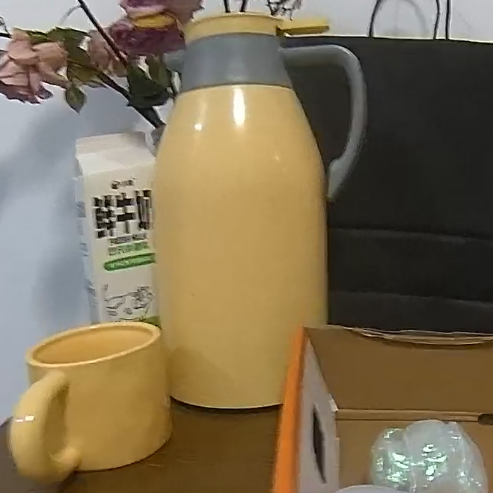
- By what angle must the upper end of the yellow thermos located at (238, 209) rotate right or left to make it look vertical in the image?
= turn it 2 deg left
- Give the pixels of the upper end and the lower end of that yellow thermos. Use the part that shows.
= (248, 13) and (235, 409)
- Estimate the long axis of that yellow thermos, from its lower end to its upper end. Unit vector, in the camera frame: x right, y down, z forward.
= [0.02, -1.00, 0.01]
